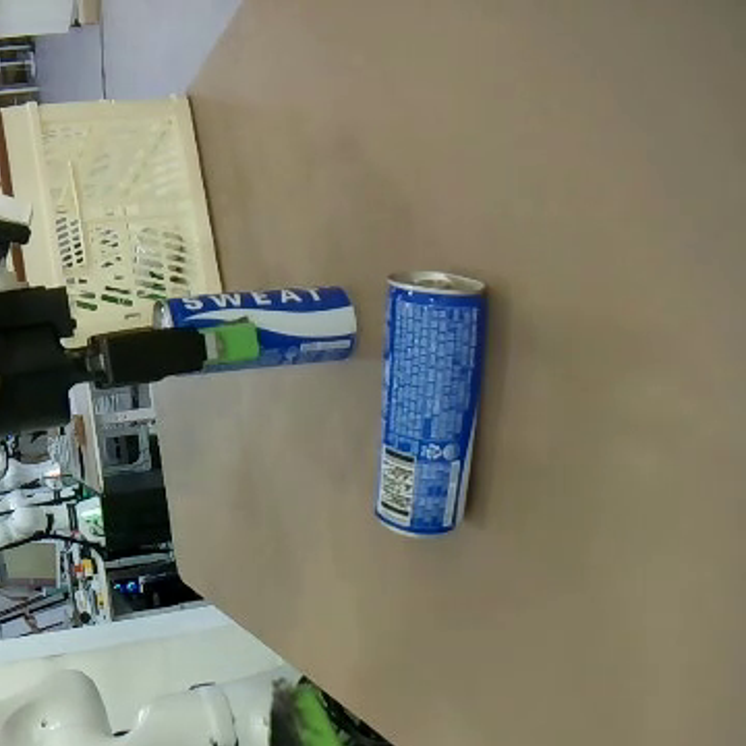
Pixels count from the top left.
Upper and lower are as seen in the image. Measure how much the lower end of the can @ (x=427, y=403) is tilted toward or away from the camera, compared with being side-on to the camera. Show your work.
Ends: lower (x=415, y=535); upper (x=433, y=271)
Axis, upper to lower (right, down, forward): [-0.05, 0.97, 0.25]
Result: 17 degrees away

